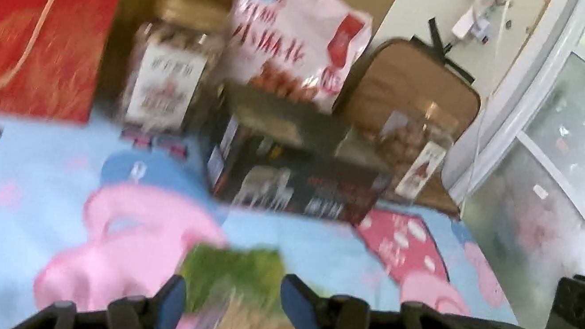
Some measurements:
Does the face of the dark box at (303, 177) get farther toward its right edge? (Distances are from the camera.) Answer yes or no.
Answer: yes
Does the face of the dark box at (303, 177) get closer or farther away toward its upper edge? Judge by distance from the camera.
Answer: closer
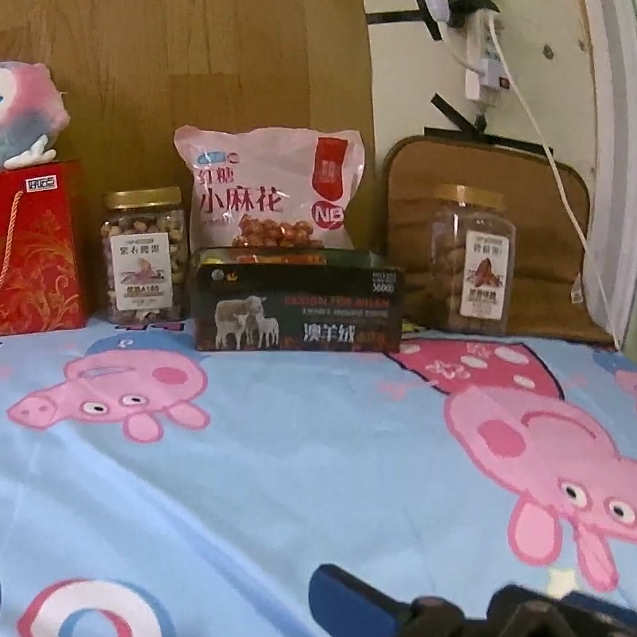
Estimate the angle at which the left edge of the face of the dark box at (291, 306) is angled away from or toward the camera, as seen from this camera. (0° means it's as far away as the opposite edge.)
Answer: toward by 8°
